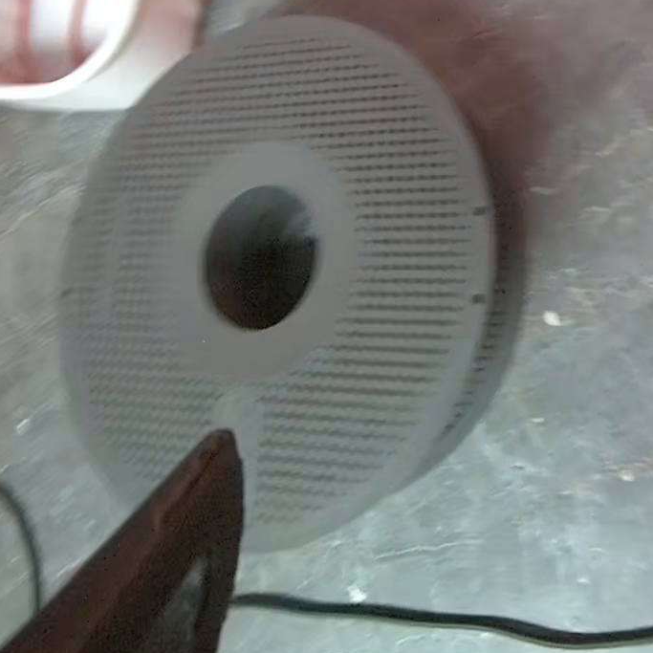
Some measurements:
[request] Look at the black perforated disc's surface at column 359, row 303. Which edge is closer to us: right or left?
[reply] right
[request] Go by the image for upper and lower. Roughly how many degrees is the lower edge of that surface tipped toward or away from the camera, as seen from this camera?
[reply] 3° toward
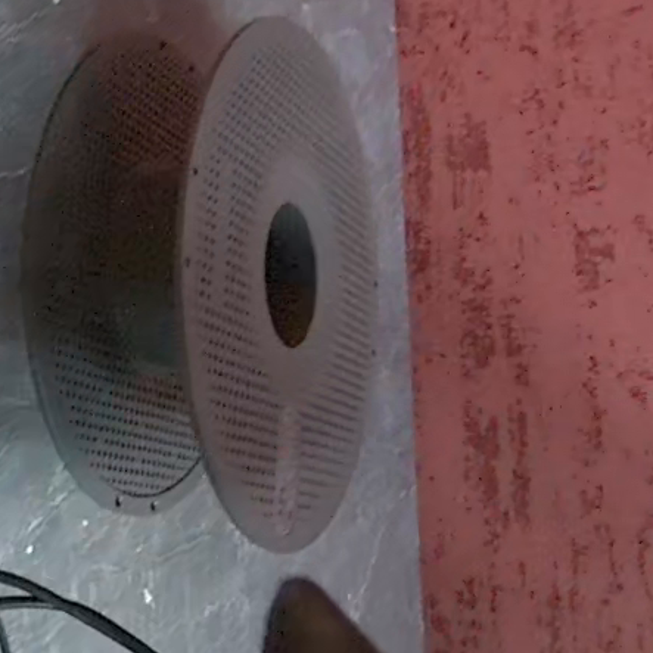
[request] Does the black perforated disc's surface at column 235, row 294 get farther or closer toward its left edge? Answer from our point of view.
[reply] closer
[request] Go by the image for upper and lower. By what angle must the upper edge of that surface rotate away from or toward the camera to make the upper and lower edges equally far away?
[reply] turn it 5° away from the camera
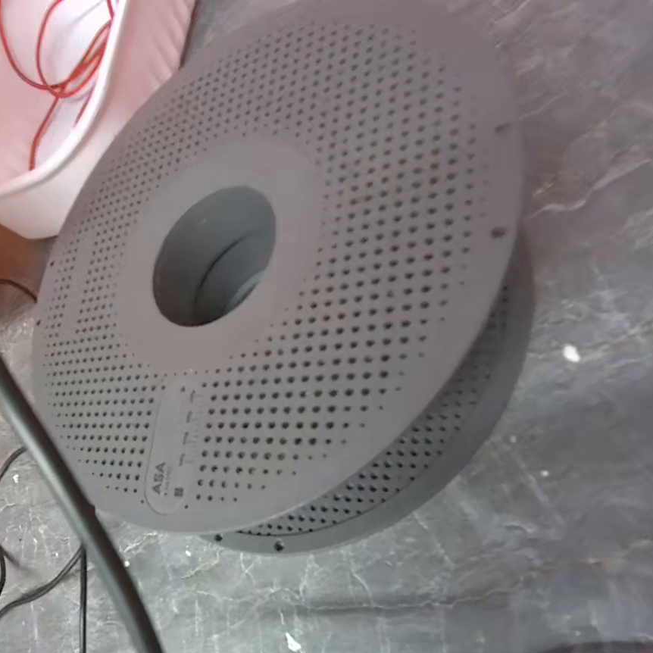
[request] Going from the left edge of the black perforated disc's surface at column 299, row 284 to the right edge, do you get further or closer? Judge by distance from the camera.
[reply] closer
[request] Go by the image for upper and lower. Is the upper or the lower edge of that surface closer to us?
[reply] lower
